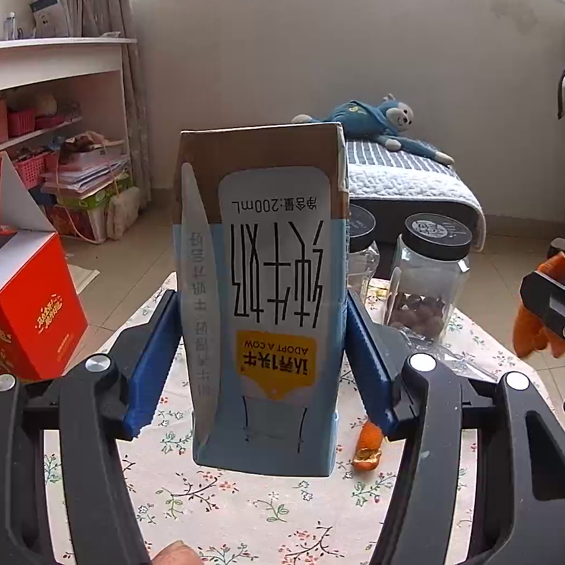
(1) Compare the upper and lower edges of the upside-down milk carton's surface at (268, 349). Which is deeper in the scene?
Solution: lower
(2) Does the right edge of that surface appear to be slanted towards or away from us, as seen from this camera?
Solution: towards
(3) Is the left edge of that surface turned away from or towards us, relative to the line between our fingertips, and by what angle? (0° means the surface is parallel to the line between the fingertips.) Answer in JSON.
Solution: {"direction": "away", "degrees": 14}
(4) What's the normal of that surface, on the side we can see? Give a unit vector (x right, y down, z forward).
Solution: (-0.16, 0.14, -0.98)
